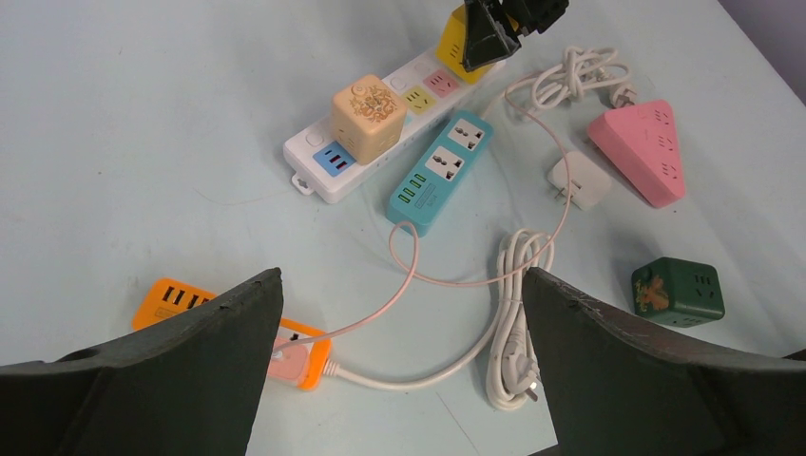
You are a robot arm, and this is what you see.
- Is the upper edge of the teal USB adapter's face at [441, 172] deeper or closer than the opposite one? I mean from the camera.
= Deeper
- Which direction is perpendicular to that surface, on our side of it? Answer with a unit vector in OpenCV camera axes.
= x=0.15, y=-0.41, z=-0.90
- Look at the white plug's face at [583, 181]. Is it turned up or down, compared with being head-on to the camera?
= Up
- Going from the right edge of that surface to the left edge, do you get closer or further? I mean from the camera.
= Closer
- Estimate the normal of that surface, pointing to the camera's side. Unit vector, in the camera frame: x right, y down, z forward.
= x=0.08, y=-0.36, z=-0.93
